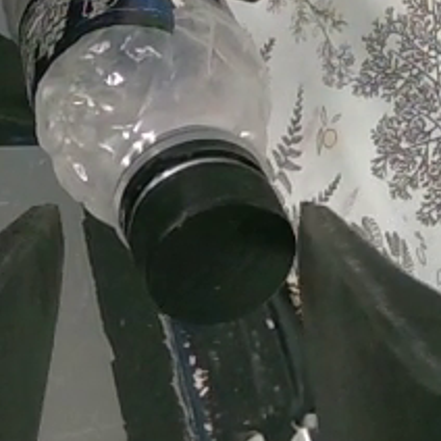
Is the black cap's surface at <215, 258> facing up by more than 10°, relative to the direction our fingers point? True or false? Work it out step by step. Normal (right, down, forward): [0.22, 0.54, -0.81]
Fingers: [-0.02, -0.84, 0.54]
Result: true
